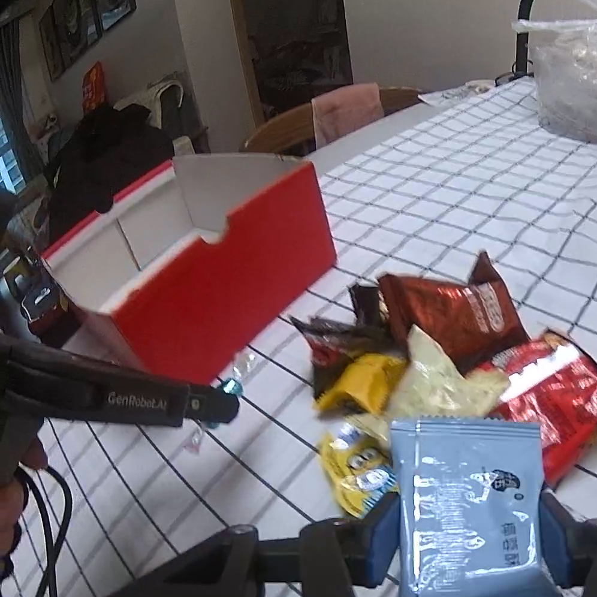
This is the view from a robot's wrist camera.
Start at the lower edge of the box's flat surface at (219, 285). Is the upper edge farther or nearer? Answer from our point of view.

Nearer.

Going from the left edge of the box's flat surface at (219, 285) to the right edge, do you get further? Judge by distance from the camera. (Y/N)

Y

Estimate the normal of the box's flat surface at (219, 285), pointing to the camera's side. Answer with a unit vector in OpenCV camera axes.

[0.68, 0.23, -0.69]

